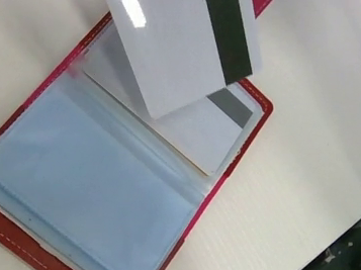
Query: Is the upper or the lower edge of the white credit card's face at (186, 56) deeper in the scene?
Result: Lower.
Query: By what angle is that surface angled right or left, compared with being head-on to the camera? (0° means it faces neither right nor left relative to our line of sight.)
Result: 14 degrees right.
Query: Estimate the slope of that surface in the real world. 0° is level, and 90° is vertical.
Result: 39 degrees.
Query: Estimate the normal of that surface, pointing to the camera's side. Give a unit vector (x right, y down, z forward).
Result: [0.23, 0.31, -0.92]
